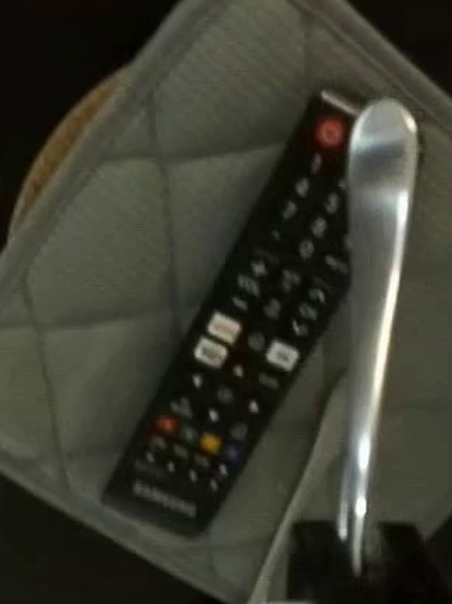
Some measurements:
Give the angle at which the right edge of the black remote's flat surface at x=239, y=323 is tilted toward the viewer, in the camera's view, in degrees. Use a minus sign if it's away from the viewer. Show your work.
Normal (right, down, forward): x=0.10, y=0.27, z=-0.96
Result: -6
